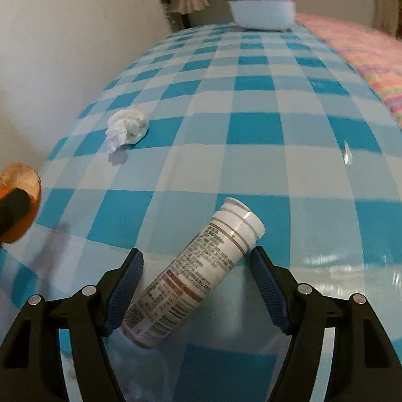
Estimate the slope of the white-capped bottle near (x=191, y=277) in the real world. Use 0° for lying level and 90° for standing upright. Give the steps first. Ends: lower (x=130, y=340); upper (x=248, y=207)
Axis, upper to lower (right, down, forward): x=-0.64, y=0.72, z=-0.25
Up: x=-0.21, y=-0.53, z=-0.82
Result: 3°
